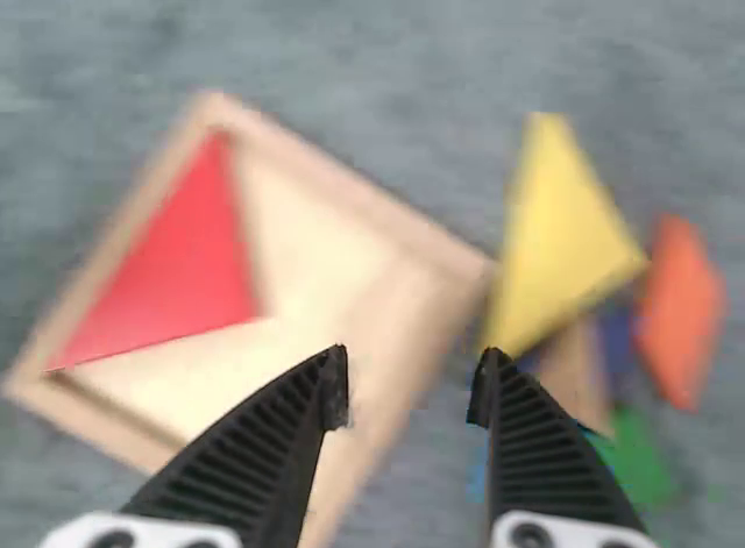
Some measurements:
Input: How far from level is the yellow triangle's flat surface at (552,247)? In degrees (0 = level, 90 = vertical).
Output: 5 deg.
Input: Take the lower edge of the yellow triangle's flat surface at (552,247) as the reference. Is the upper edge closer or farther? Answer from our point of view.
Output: Farther.
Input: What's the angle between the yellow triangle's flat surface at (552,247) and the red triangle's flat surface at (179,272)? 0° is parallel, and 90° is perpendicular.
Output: 6 deg.
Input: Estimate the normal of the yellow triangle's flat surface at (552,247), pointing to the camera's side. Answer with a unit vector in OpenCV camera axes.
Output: x=0.00, y=-0.09, z=-1.00
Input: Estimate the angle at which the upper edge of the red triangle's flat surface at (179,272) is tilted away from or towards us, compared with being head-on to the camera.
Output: 3 deg away from us.
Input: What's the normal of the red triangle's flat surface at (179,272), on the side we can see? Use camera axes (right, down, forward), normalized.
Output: x=0.09, y=-0.04, z=-0.99
